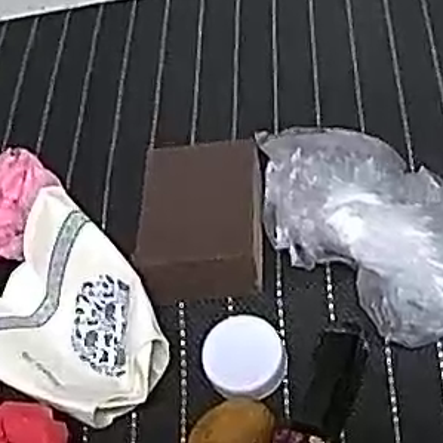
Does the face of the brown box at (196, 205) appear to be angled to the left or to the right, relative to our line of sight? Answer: Left.
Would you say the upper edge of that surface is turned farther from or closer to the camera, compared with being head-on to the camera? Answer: Farther.
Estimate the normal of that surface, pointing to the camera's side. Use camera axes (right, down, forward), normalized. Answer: [-0.19, -0.69, -0.70]
